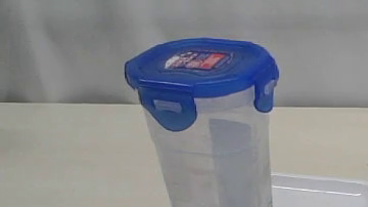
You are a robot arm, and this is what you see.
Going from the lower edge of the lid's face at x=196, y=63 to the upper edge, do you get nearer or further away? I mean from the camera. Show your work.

Normal (right, down, forward): [-0.12, -0.91, -0.39]
Result: Further away

